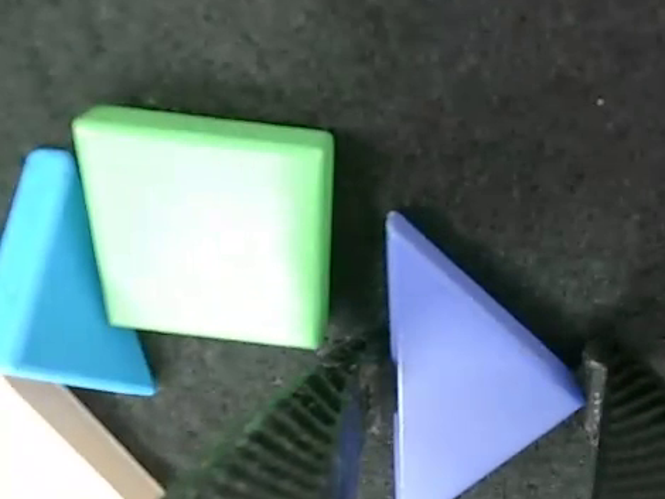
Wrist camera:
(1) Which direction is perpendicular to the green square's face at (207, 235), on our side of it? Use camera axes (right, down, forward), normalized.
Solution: [-0.23, 0.48, -0.85]
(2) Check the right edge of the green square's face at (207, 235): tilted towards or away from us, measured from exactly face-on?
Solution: towards us
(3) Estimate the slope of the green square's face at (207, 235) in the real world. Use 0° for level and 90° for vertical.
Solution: 2°
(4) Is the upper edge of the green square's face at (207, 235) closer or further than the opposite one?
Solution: closer
